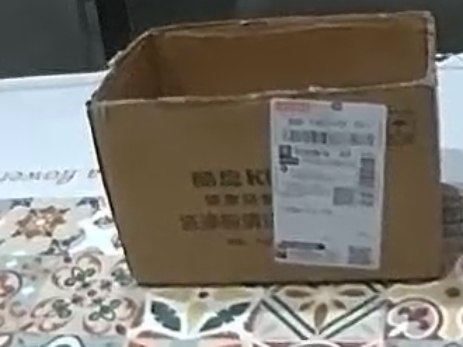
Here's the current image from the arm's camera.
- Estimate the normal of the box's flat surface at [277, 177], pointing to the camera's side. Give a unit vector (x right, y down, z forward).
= (-0.21, 0.51, -0.83)
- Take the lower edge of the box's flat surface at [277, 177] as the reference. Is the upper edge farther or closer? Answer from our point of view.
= Closer.
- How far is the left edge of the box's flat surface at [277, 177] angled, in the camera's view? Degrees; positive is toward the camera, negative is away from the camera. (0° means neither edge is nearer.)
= -11
